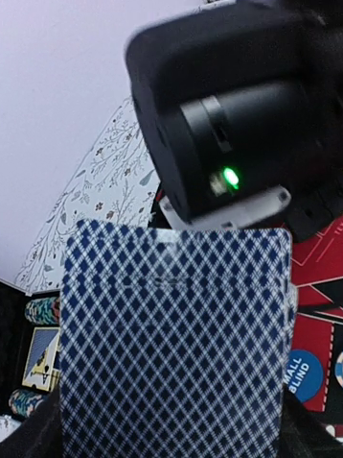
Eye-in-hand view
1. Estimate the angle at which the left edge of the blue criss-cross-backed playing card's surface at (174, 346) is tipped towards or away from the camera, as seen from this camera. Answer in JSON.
{"direction": "away", "degrees": 2}
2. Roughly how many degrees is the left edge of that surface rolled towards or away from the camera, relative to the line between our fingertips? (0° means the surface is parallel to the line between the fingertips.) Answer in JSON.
{"direction": "away", "degrees": 2}
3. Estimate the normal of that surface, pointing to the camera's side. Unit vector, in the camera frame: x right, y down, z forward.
[-0.04, -0.16, -0.99]
